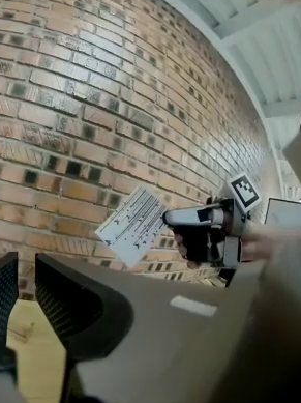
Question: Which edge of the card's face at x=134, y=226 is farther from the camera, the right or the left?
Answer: the right edge

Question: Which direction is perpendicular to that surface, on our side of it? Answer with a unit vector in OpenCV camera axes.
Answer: x=0.36, y=-0.27, z=-0.89

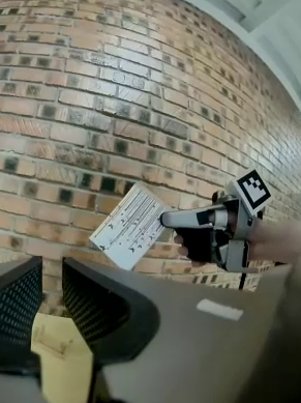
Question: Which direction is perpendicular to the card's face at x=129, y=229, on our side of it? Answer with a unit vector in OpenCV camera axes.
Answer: x=0.22, y=-0.16, z=-0.96

